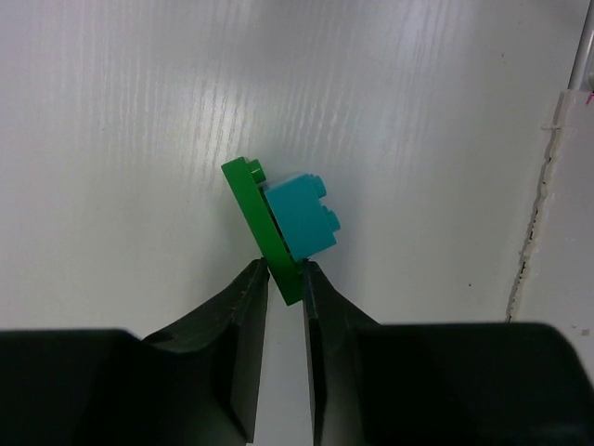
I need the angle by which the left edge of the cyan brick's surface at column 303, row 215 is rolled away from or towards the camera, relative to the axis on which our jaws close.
3° towards
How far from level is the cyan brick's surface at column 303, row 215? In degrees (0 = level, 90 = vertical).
4°
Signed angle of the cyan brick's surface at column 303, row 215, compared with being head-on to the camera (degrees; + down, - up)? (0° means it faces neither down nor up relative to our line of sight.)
6
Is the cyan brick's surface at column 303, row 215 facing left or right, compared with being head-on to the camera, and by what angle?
4° right
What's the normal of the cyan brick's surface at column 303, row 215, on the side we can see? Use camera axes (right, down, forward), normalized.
x=0.05, y=0.13, z=-0.99
